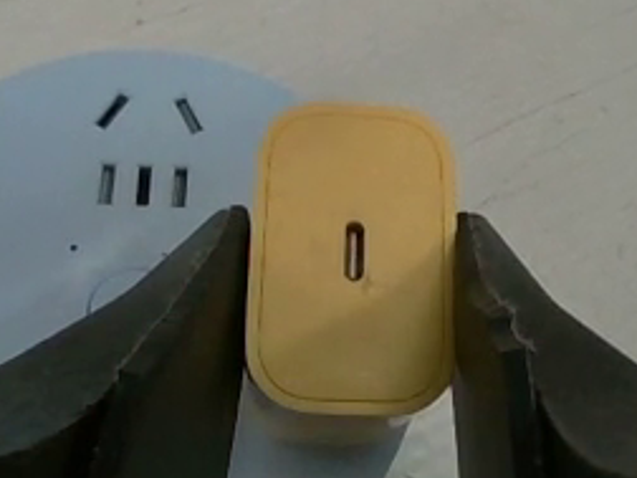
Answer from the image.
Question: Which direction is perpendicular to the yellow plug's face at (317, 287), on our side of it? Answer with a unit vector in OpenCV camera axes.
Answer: (0.07, -0.24, -0.97)

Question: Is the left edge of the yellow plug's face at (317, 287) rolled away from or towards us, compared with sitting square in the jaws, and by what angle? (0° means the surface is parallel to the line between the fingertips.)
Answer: 8° towards

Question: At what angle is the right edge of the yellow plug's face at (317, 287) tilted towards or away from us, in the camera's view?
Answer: 4° away

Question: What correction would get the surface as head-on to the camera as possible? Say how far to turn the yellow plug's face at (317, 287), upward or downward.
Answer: turn it 11° down

